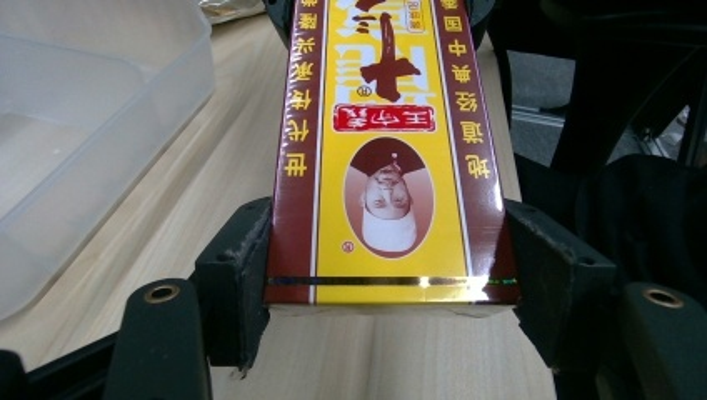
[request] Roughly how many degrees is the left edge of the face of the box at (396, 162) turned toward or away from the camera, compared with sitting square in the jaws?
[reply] 0°
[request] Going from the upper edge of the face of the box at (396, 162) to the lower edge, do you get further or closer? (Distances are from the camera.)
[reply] closer
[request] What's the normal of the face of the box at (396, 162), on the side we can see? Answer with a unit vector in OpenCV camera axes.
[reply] [0.00, -0.41, -0.91]
